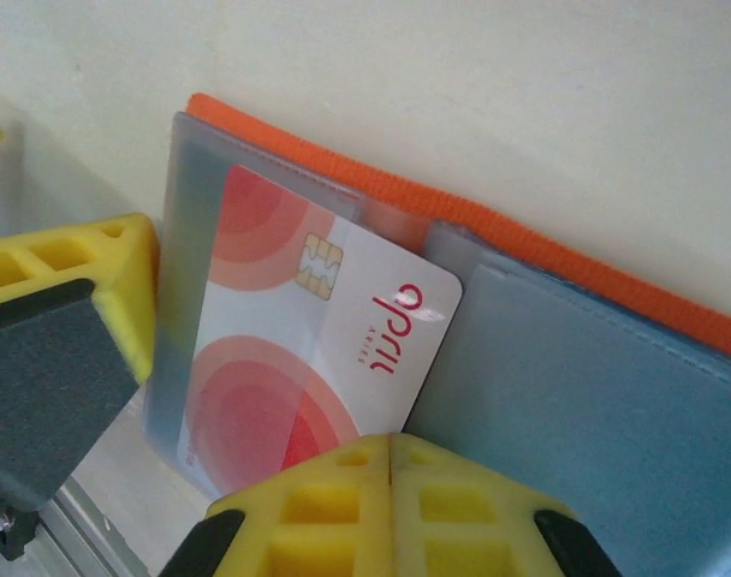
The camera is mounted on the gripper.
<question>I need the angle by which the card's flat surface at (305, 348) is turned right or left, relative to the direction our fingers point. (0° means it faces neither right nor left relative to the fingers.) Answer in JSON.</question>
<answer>{"direction": "left", "degrees": 30}</answer>
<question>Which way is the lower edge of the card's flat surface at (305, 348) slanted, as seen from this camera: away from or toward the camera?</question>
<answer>Away.</answer>
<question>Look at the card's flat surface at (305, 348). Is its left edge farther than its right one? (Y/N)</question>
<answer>Y</answer>
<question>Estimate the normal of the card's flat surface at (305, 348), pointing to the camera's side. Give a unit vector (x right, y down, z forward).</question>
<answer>x=-0.53, y=0.19, z=-0.83</answer>
